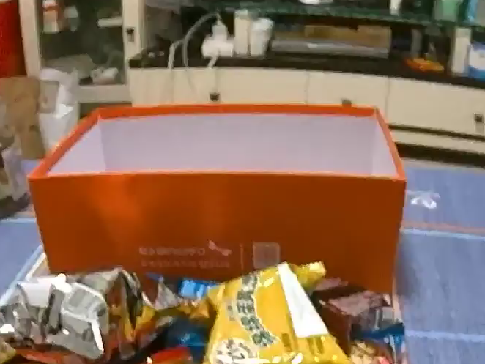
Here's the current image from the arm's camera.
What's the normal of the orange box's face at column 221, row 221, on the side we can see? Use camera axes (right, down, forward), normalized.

[-0.10, 0.40, -0.91]

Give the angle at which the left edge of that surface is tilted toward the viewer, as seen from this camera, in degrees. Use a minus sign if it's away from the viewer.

-8

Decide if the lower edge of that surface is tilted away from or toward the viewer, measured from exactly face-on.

away

